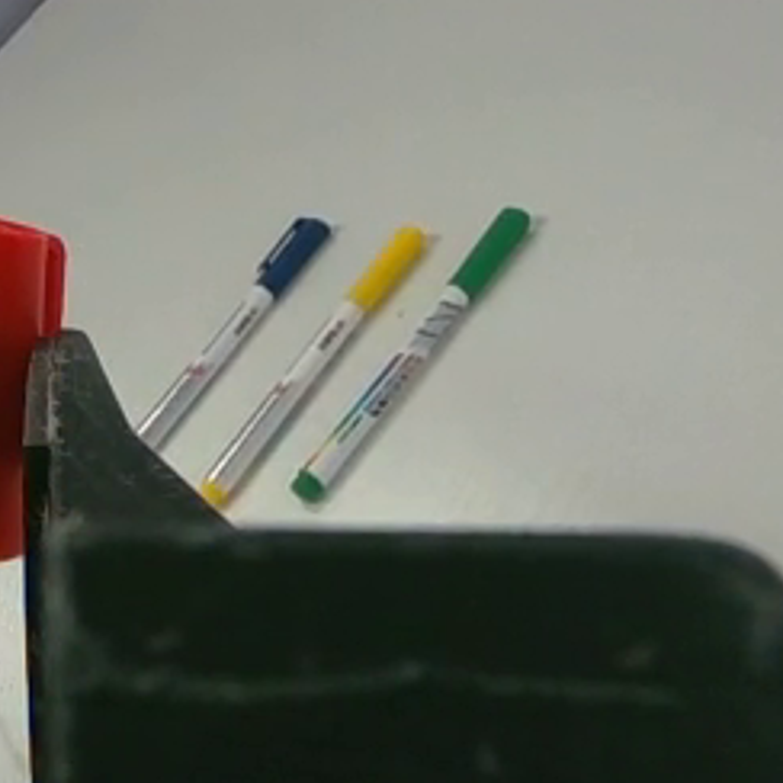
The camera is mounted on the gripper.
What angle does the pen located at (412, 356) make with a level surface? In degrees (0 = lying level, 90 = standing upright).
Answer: 1 deg
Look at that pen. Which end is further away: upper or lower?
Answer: The upper end
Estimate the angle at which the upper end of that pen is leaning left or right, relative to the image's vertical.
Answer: 38 deg right
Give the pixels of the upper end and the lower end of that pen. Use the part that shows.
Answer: (525, 212) and (300, 497)
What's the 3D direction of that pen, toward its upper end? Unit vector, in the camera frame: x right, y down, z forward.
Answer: x=0.58, y=-0.74, z=0.35
